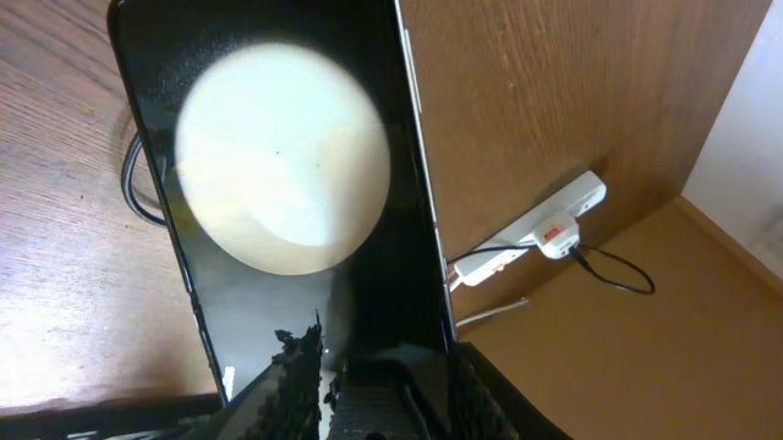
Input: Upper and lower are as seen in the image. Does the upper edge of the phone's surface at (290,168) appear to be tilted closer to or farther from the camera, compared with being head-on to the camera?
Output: Closer
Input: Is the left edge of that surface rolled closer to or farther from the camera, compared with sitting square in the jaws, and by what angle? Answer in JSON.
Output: {"direction": "farther", "degrees": 3}
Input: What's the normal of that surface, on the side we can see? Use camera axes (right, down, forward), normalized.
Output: (-0.06, 0.32, -0.95)
